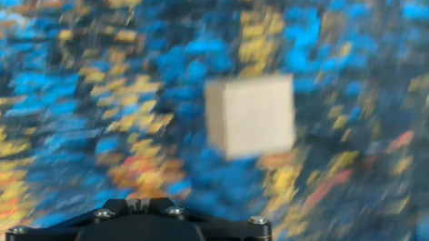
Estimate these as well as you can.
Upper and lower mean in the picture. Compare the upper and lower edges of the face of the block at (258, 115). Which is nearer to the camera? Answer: Upper
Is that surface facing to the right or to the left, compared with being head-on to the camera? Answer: Right
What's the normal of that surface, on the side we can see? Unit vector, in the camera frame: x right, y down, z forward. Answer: x=0.28, y=0.17, z=-0.95
